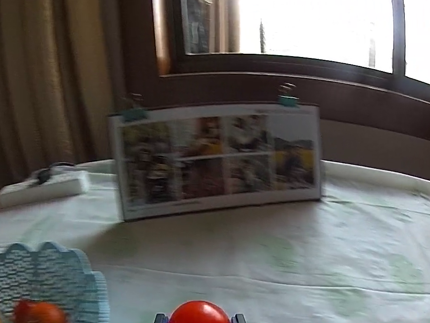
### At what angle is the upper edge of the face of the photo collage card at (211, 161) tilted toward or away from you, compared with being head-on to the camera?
1° toward me

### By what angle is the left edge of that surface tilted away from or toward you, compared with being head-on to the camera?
10° toward me

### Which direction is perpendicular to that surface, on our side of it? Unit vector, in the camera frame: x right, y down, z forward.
[0.18, 0.01, -0.98]

